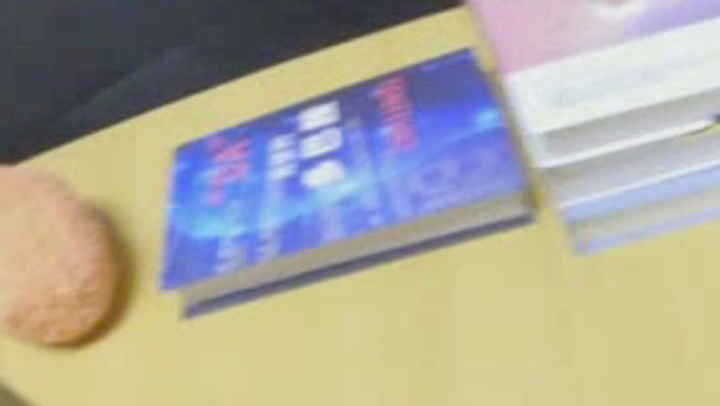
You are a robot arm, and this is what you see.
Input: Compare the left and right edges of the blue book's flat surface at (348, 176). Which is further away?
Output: left
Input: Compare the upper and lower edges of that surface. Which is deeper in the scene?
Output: upper
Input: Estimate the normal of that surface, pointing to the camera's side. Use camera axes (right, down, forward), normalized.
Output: [-0.38, -0.64, -0.66]
